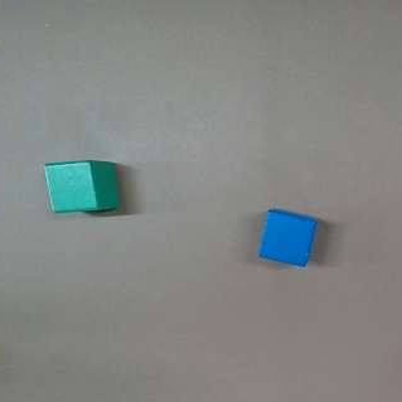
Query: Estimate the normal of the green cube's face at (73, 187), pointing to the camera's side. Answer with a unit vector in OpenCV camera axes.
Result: x=-0.29, y=0.10, z=-0.95
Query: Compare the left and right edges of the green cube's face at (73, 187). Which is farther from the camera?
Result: The left edge.
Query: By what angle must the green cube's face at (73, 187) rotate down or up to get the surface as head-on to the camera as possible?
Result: Turn it 6° up.
